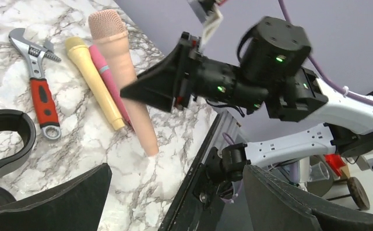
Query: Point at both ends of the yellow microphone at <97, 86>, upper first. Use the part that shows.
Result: <69, 38> and <120, 128>
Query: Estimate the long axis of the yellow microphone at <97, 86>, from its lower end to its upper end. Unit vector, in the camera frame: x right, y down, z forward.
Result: (-0.49, -0.87, 0.07)
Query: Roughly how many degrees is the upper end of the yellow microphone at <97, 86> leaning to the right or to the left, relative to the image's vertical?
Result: Left by 29 degrees
